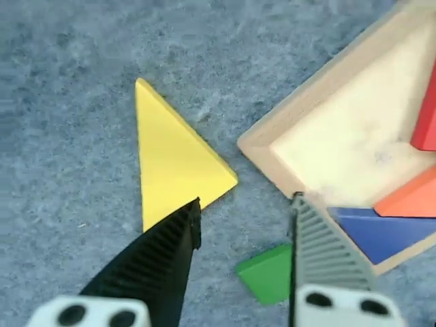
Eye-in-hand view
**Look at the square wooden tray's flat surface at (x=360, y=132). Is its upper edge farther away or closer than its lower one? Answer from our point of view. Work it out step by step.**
Normal (right, down, forward): x=0.00, y=0.48, z=-0.88
Result: closer

